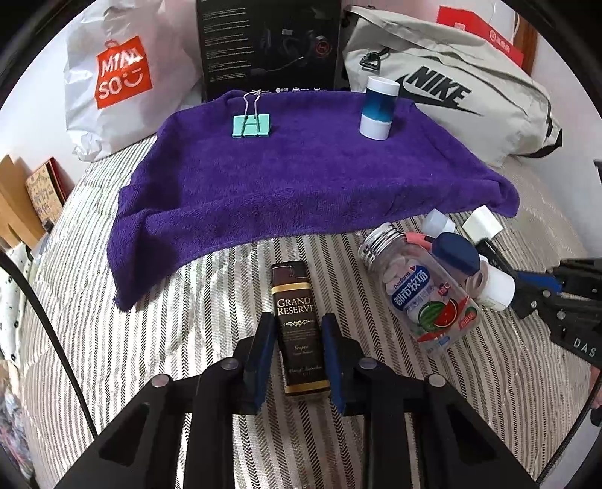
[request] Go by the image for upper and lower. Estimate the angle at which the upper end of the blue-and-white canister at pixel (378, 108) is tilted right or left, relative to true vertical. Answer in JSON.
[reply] {"direction": "none", "degrees": 0}
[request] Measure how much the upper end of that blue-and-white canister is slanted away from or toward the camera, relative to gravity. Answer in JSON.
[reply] {"direction": "away", "degrees": 2}
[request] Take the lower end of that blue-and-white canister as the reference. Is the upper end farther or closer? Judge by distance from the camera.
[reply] closer
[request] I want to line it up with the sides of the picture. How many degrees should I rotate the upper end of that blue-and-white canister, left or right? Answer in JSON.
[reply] {"turn": "left", "degrees": 11}
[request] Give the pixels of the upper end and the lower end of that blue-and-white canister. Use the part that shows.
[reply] (384, 78) and (372, 139)
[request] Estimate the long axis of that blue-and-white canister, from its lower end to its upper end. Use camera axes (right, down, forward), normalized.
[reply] x=0.03, y=-0.60, z=-0.80
